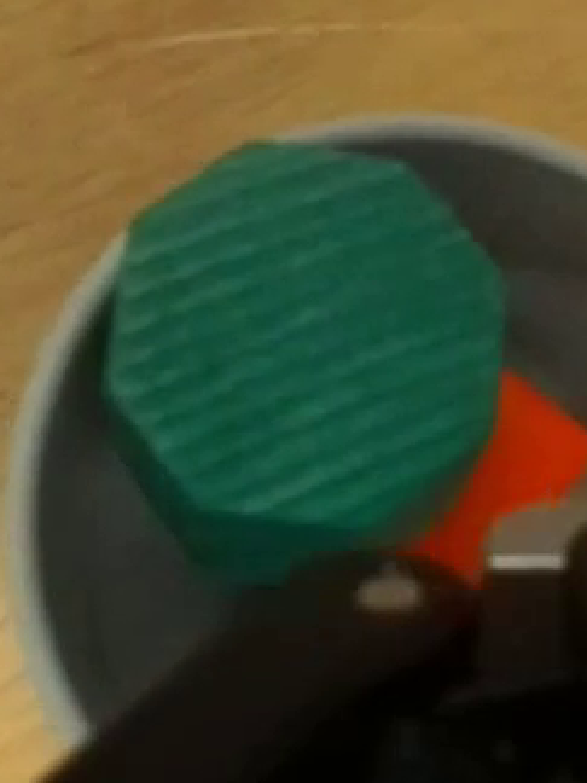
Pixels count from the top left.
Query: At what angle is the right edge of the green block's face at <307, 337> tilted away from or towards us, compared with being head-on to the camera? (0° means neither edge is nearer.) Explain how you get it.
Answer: Normal (right, down, forward): x=0.08, y=-0.24, z=-0.97
Result: 5 degrees away
